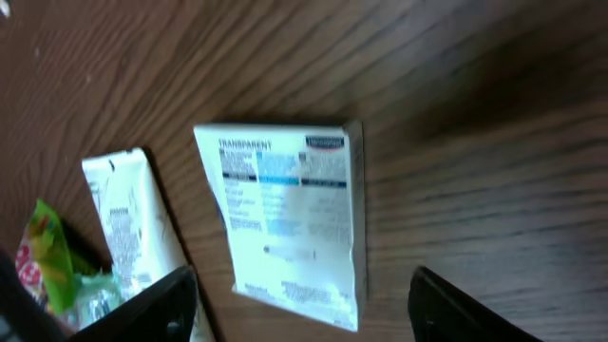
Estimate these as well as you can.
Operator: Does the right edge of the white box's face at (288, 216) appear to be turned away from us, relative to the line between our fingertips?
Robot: No.
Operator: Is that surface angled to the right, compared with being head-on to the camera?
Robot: No.
